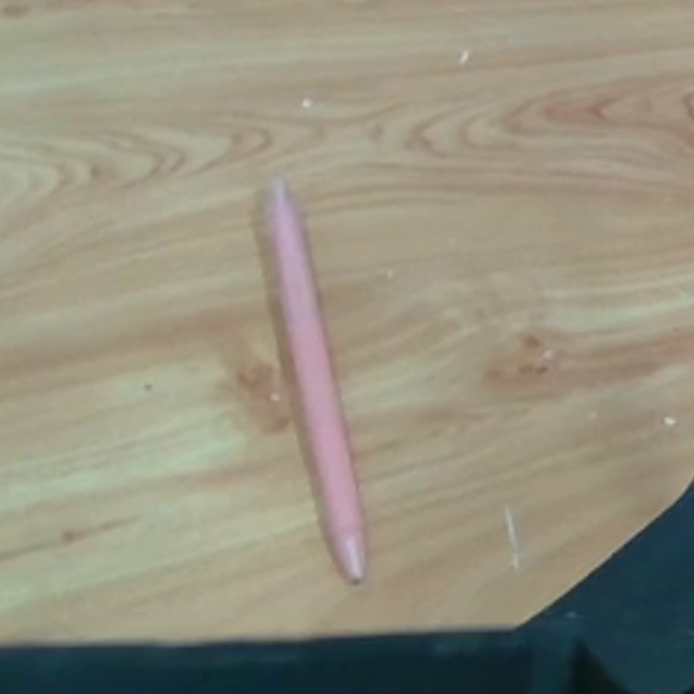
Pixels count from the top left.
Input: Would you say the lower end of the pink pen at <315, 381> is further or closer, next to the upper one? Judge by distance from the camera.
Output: closer
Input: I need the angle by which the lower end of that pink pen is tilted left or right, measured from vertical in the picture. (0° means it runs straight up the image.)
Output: right by 11°
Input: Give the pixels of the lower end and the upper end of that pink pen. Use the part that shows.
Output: <355, 582> and <276, 181>
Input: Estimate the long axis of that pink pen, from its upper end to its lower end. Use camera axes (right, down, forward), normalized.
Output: x=0.18, y=0.91, z=-0.38
